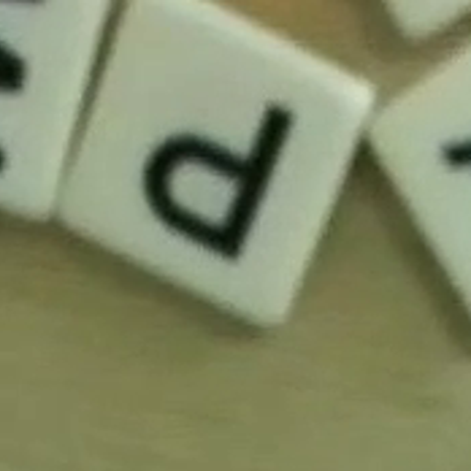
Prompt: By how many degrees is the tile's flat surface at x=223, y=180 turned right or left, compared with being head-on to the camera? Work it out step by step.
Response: Normal (right, down, forward): x=-0.23, y=0.09, z=-0.97
Result: 14° left

